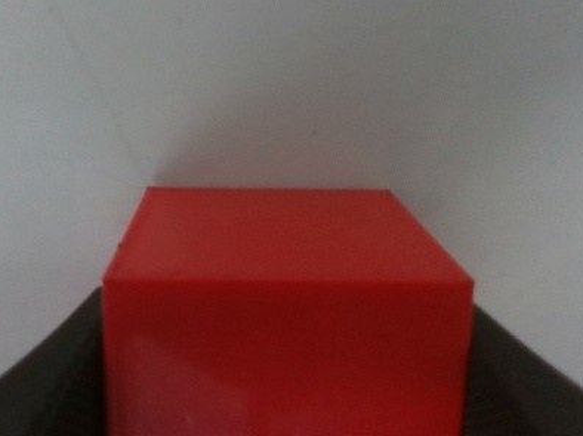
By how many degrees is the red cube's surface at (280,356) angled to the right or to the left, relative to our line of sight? 7° right.
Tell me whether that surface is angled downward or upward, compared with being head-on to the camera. Down.
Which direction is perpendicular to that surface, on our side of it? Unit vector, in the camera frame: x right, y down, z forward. (0.13, 0.31, -0.94)
